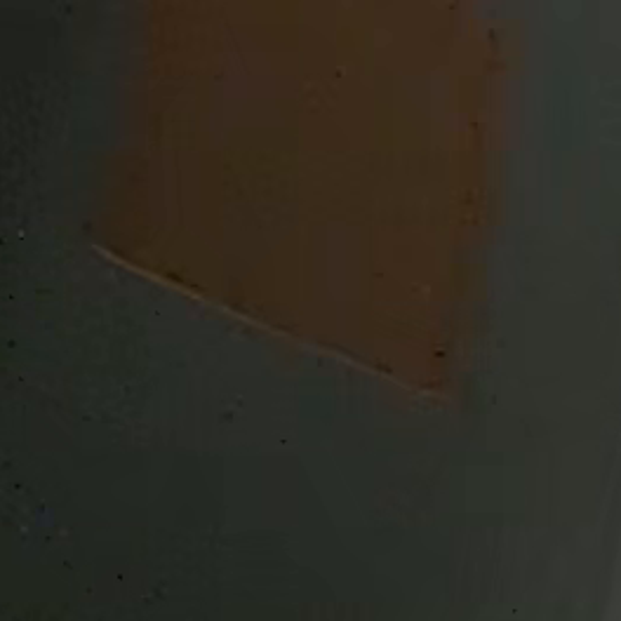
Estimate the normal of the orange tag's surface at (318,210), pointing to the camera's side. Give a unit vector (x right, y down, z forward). x=-0.36, y=-0.54, z=-0.76
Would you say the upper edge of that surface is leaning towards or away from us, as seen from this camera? Away from us.
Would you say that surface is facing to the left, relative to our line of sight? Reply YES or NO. YES
